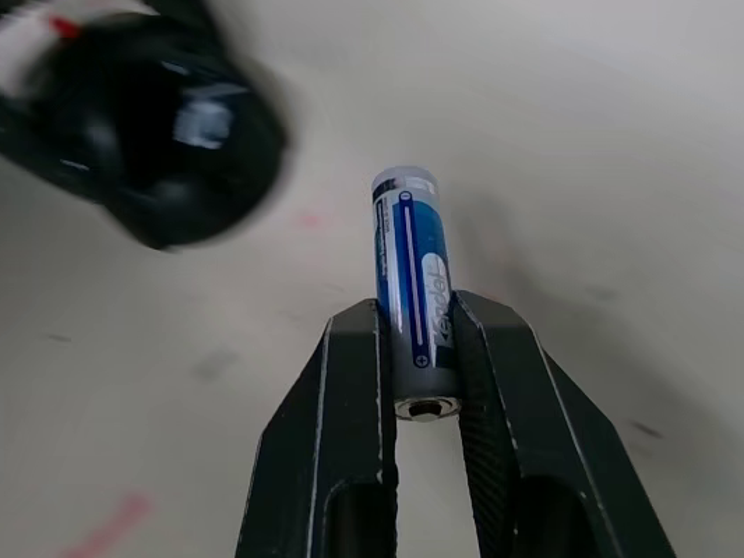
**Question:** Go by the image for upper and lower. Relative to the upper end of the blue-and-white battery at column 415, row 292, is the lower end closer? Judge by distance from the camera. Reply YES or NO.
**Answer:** YES

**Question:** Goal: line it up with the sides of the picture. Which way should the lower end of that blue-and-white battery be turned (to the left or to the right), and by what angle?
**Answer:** Turn it 8° to the left

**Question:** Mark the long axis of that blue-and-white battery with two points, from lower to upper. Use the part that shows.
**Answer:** column 431, row 419 and column 398, row 167

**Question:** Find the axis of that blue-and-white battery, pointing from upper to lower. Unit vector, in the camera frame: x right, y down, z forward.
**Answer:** [0.05, 0.75, -0.66]

